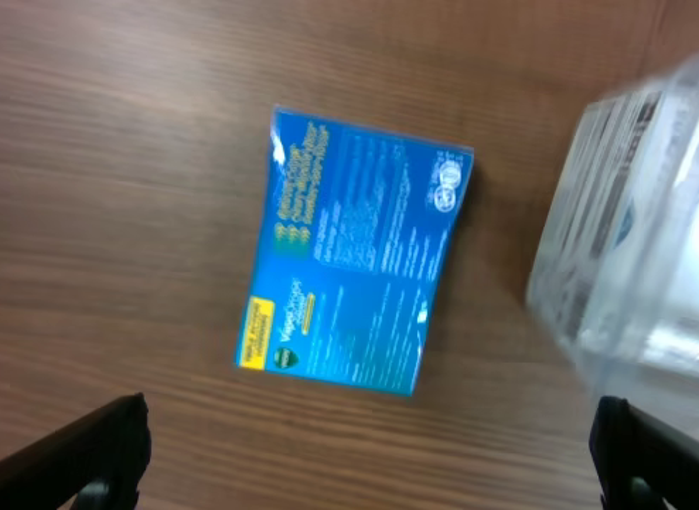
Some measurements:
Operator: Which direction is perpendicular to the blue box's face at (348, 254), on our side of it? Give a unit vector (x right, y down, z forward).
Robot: [0.00, 0.21, -0.98]
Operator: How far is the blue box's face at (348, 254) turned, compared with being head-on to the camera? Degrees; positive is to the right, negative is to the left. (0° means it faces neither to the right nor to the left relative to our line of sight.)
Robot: 0
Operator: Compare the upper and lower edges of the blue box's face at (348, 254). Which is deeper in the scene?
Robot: lower
